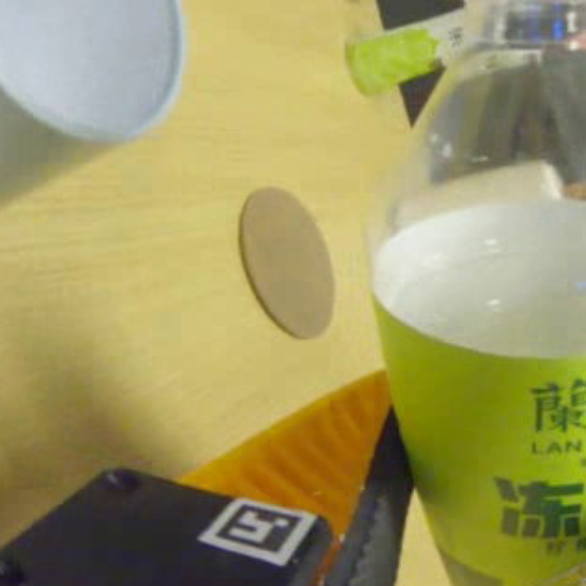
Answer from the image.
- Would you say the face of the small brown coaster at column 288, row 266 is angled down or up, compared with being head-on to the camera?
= up
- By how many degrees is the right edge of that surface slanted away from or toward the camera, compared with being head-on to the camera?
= away by 62 degrees
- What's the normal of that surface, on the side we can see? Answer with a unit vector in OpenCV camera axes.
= (0.86, -0.22, -0.46)
